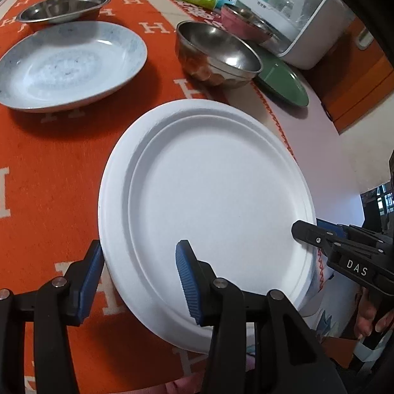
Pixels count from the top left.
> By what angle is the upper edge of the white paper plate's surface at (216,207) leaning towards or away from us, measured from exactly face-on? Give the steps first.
Normal (right, down, forward): [0.41, -0.28, -0.87]
Result: away by 15°
